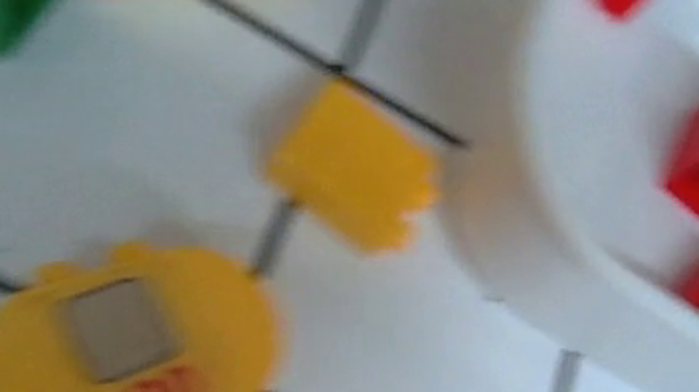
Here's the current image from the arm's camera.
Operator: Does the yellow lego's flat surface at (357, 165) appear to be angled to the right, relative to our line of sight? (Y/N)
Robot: Y
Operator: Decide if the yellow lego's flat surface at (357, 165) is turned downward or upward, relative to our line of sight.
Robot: upward
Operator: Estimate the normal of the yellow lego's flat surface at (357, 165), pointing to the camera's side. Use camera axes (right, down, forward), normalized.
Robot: x=0.33, y=-0.35, z=-0.88
